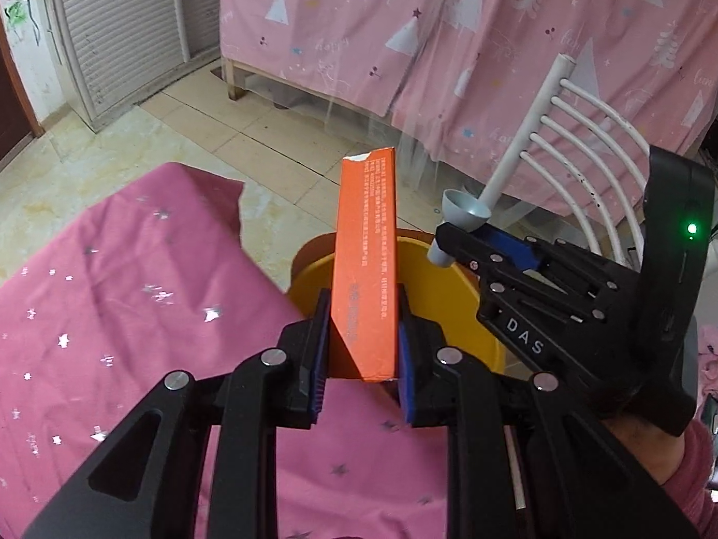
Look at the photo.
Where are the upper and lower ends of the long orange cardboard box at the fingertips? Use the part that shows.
<369, 147> and <361, 381>
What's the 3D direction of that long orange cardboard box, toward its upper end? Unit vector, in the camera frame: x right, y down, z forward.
(0.04, -0.93, 0.36)
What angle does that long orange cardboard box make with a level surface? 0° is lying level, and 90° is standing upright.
6 degrees
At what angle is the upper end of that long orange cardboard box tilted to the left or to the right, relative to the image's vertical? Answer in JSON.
{"direction": "right", "degrees": 2}
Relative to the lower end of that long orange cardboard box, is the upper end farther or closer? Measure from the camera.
Farther
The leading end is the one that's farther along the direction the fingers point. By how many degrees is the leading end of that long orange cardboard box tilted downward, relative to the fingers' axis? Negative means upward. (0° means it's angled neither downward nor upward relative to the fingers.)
-44
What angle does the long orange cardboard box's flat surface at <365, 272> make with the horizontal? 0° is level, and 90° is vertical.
29 degrees
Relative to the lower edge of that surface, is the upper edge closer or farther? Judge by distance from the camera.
Farther
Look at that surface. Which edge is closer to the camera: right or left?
The right edge
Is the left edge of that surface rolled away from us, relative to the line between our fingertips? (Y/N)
Y
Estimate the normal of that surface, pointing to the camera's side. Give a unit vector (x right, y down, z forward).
(-0.37, -0.34, -0.86)
